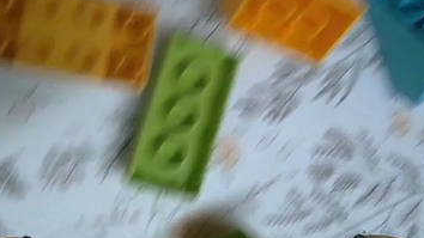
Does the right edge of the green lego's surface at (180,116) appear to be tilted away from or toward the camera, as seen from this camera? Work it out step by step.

Normal (right, down, forward): [0.34, 0.11, -0.93]
Result: Away from the camera

